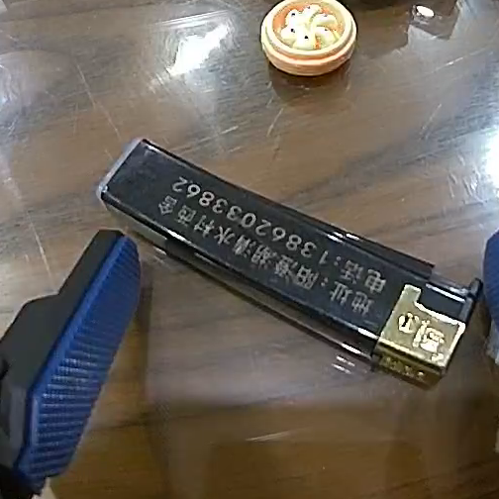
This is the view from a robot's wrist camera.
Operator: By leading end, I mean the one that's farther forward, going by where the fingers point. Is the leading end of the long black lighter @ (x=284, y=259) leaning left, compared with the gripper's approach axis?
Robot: yes
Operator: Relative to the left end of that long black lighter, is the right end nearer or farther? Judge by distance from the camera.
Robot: nearer
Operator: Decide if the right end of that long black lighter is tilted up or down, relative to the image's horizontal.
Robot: down
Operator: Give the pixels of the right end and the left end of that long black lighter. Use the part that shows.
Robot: (x=463, y=342) and (x=110, y=165)
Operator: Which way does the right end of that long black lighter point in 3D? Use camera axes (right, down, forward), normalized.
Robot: [0.86, 0.45, -0.26]
